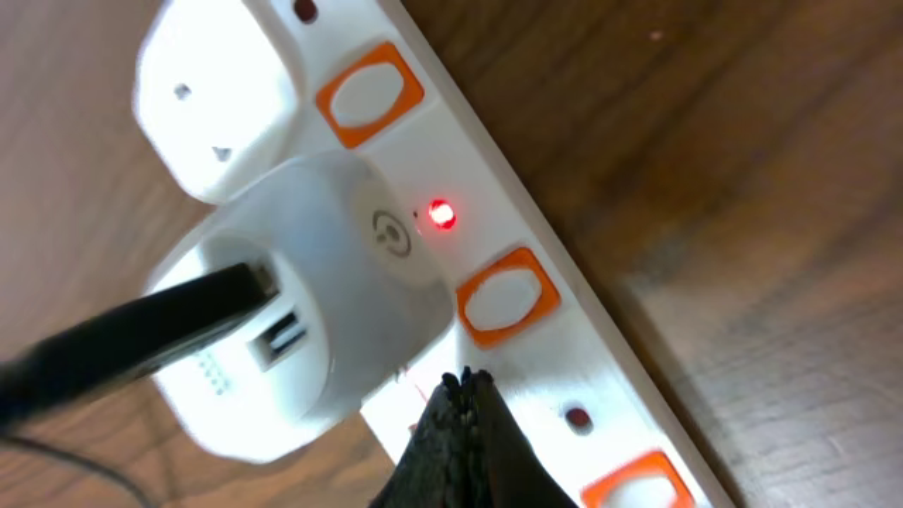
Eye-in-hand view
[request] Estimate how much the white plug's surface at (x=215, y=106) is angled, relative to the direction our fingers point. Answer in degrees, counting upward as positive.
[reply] 8
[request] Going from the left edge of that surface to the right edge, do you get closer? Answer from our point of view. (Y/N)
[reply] Y
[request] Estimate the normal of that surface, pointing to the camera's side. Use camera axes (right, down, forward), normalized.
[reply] x=-0.37, y=0.26, z=-0.89
